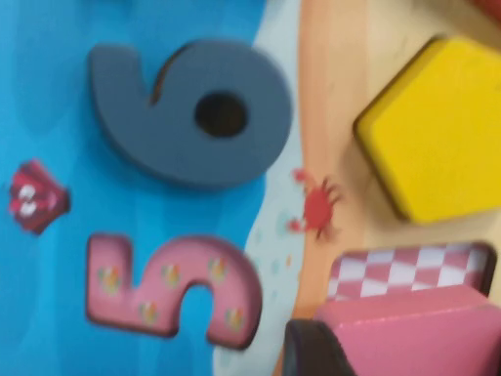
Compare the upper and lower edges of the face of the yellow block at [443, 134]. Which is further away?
lower
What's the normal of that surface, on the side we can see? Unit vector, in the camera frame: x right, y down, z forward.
x=0.04, y=0.21, z=-0.98
